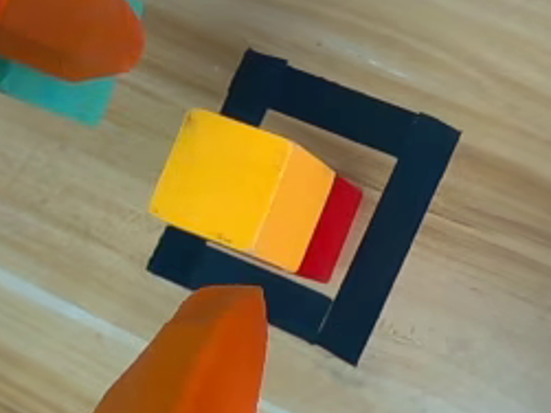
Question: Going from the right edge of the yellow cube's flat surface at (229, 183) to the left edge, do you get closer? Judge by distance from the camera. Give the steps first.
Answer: Normal (right, down, forward): (-0.40, -0.22, -0.89)
Result: no

